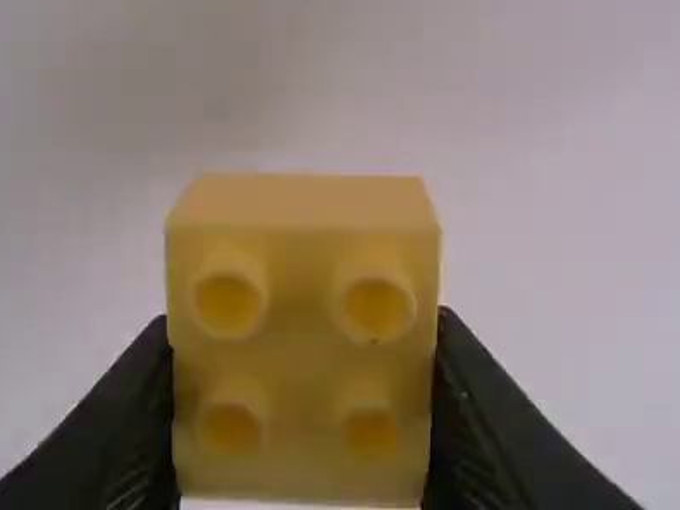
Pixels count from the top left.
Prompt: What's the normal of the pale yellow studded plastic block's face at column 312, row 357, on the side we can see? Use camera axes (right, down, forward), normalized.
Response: x=0.05, y=0.31, z=-0.95

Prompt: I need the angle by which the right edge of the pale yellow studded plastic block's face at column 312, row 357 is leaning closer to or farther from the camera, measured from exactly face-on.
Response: 0 degrees.

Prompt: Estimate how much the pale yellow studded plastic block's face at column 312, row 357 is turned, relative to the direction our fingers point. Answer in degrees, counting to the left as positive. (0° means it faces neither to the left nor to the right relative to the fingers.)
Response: 0

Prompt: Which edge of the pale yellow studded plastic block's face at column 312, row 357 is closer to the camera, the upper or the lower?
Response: The upper edge.

